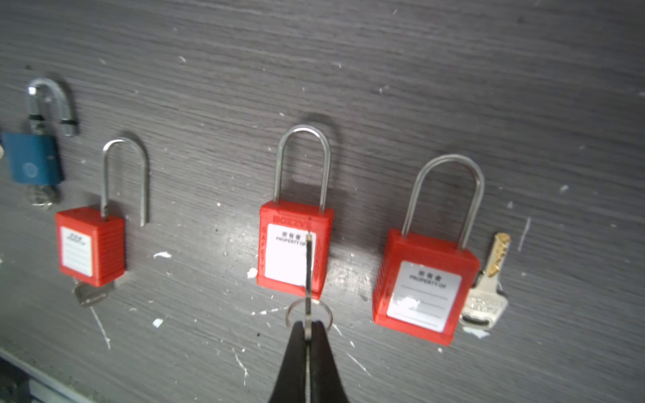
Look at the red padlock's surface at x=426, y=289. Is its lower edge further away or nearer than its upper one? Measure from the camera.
Further away.
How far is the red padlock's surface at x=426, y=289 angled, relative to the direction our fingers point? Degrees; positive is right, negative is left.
-15
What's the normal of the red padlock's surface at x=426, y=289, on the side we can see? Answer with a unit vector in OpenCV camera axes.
[-0.19, 0.21, -0.96]
